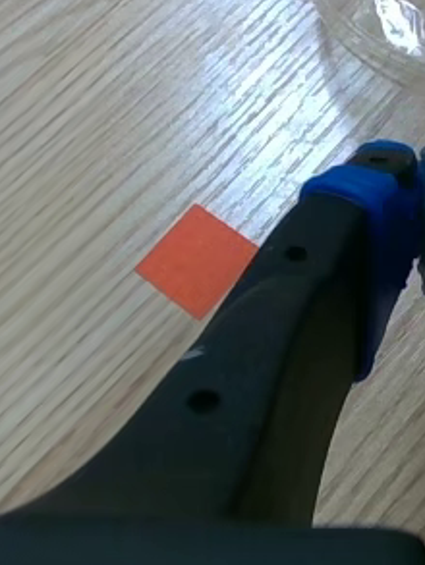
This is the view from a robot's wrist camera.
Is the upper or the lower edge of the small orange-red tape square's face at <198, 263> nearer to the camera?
the lower edge

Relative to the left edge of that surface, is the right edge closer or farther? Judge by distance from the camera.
closer

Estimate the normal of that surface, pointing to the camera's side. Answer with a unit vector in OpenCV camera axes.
x=-0.24, y=-0.29, z=-0.93

